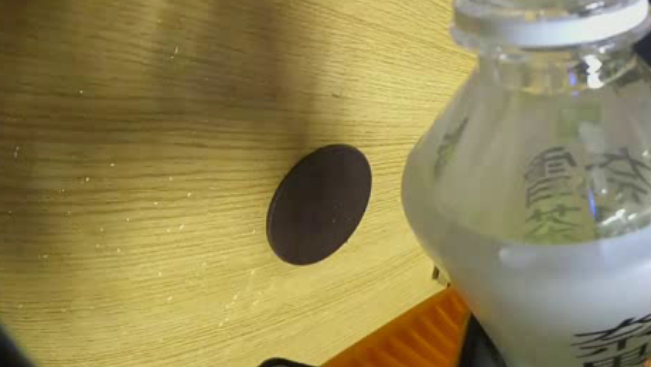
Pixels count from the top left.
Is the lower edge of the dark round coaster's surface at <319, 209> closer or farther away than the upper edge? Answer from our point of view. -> Farther away
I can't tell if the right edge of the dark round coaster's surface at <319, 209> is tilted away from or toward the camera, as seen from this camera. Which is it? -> Away from the camera
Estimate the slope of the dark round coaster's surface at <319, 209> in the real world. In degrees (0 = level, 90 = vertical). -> 0°
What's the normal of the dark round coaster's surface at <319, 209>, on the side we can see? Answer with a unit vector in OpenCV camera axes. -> [0.67, 0.44, -0.60]
